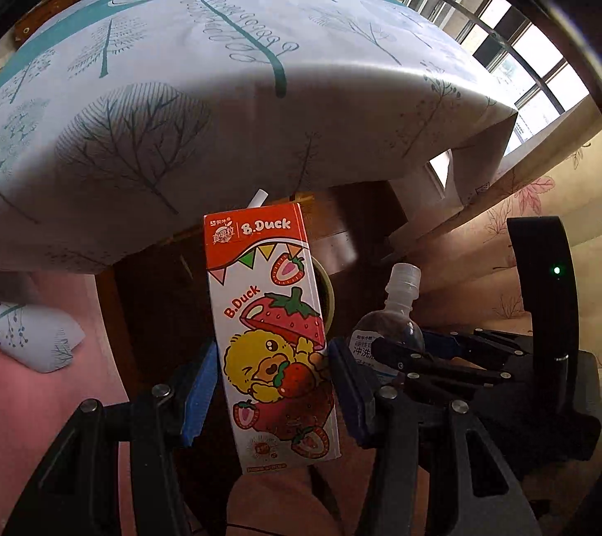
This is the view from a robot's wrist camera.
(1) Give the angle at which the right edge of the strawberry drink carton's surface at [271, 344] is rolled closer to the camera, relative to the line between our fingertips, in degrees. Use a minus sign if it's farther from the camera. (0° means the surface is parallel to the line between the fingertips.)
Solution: -1
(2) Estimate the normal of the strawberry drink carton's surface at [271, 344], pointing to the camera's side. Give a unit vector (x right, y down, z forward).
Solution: [0.15, -0.24, -0.96]
